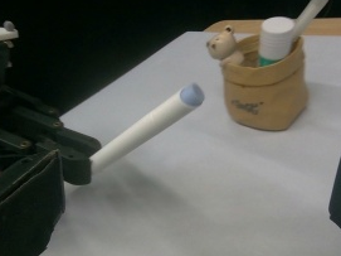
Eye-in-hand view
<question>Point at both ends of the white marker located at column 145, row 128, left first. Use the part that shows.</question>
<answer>column 89, row 168 and column 200, row 89</answer>
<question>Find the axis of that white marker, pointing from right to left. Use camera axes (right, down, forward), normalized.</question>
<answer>[-0.71, 0.46, 0.54]</answer>
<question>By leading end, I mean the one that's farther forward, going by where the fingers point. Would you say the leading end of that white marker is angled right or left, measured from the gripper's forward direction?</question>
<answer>Left</answer>
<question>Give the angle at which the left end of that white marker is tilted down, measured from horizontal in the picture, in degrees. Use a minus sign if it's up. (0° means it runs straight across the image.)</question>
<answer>35</answer>
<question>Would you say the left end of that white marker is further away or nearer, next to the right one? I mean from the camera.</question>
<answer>Further away</answer>
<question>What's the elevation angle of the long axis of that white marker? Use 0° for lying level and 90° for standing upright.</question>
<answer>23 degrees</answer>
